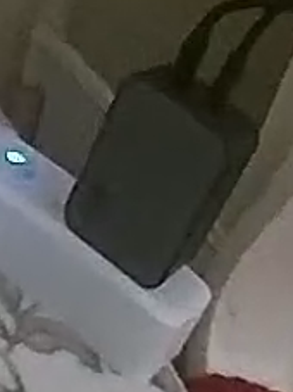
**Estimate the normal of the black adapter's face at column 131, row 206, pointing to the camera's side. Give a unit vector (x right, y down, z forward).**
[-0.34, 0.29, -0.90]

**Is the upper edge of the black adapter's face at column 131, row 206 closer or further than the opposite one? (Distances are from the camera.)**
closer

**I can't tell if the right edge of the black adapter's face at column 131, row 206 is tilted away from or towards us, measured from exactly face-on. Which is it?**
towards

